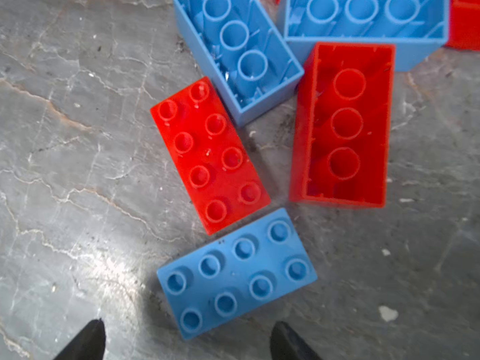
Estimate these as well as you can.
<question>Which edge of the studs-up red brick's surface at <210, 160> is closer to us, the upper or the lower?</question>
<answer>lower</answer>
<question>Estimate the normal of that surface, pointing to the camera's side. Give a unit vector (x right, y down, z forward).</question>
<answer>(0.14, -0.17, -0.98)</answer>
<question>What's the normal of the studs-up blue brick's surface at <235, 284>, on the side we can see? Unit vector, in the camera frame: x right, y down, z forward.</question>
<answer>(0.11, -0.17, -0.98)</answer>
